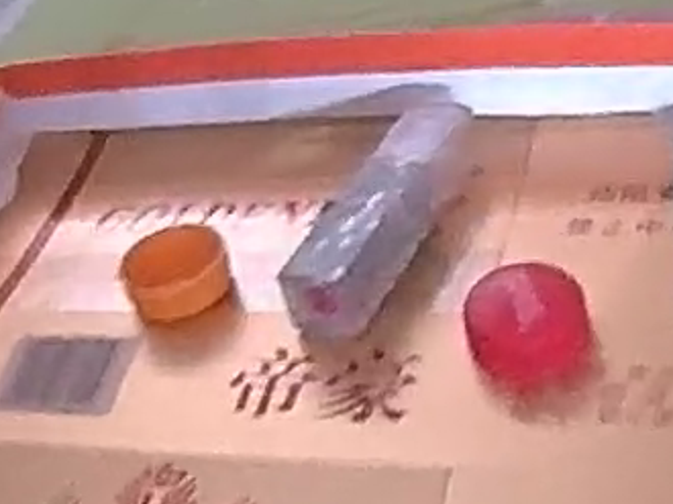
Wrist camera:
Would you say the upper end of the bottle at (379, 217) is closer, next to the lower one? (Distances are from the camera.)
No.
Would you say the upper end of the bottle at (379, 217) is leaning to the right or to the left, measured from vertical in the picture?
Right.
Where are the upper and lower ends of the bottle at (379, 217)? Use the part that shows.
(458, 104) and (302, 332)
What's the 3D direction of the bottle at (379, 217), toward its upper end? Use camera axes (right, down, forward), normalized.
(0.46, -0.67, 0.58)
